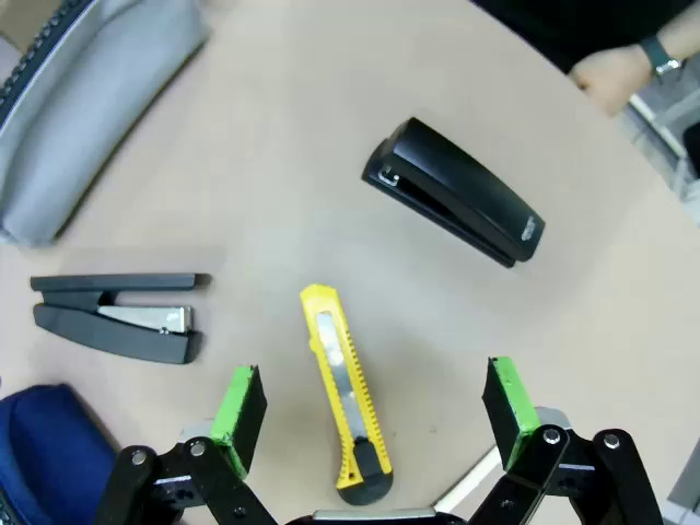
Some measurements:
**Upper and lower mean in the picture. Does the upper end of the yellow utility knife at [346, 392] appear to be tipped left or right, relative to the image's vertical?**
left

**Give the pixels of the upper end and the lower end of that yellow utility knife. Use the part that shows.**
[317, 283] and [377, 501]

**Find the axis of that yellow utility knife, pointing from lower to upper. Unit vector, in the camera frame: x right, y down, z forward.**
[-0.25, -0.96, 0.11]

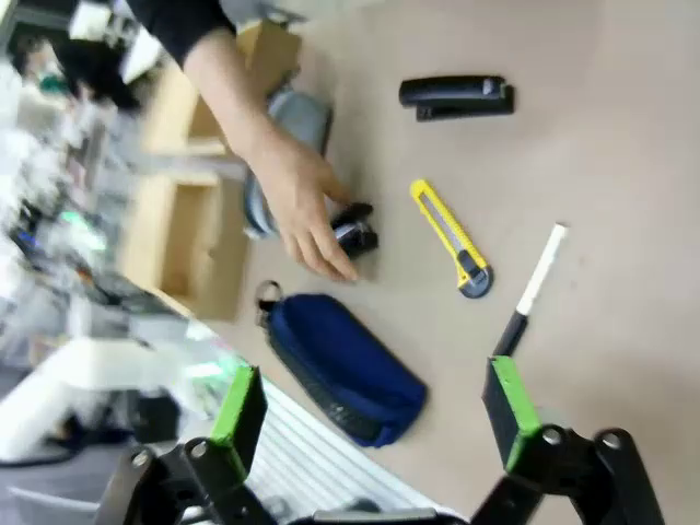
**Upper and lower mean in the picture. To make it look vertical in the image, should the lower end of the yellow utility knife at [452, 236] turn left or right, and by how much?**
turn it left by 33 deg

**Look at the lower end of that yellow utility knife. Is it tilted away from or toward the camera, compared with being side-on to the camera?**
toward

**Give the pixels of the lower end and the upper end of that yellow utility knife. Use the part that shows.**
[487, 293] and [415, 181]

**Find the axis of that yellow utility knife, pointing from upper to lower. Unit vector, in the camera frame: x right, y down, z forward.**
[0.36, 0.78, -0.51]

